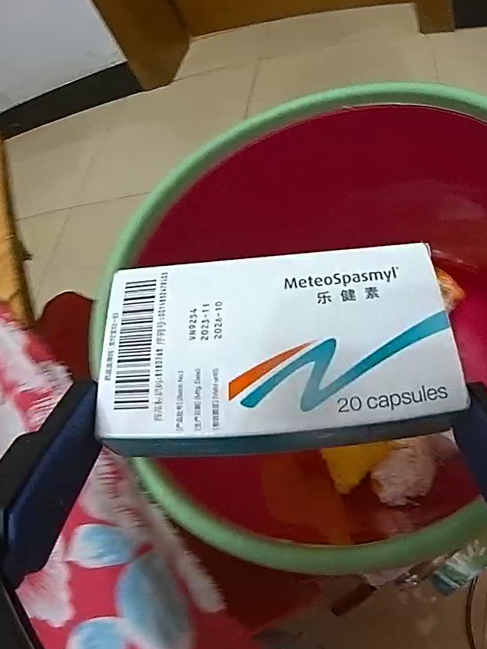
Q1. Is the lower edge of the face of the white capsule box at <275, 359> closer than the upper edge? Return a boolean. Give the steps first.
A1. Normal (right, down, forward): [-0.12, -0.47, -0.87]
Result: true

